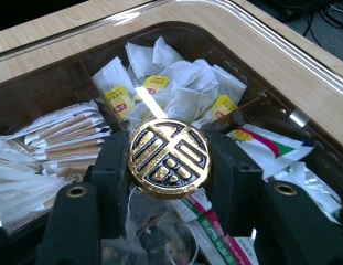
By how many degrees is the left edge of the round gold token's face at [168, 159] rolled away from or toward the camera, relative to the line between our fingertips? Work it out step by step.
Normal (right, down, forward): x=0.04, y=-0.54, z=-0.84
Line between the fingertips: x=0.99, y=0.01, z=0.12
Result: away from the camera by 3 deg

